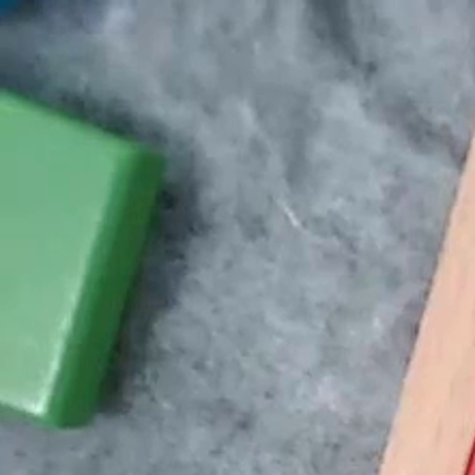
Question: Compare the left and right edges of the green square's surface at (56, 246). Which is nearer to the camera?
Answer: right

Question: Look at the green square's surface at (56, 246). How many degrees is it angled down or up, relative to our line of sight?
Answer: up by 3°

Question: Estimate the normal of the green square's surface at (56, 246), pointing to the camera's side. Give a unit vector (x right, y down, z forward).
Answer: [-0.37, -0.07, -0.93]

